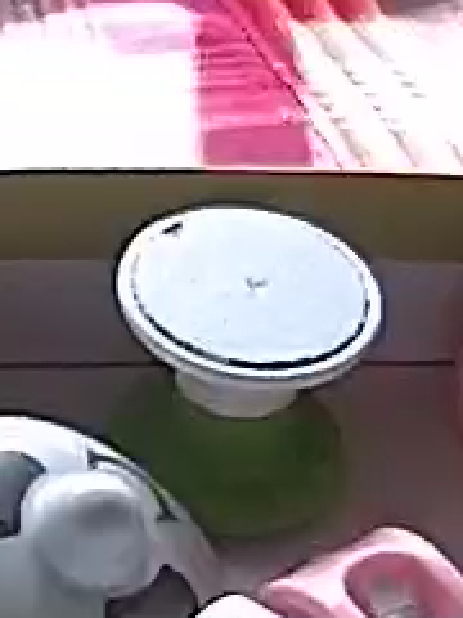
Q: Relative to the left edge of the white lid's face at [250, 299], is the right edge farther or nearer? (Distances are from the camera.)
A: farther
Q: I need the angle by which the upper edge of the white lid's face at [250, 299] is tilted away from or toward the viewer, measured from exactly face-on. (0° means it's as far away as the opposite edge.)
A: away by 50 degrees
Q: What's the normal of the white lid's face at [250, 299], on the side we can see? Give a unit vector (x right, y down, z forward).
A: [0.11, -0.75, -0.65]
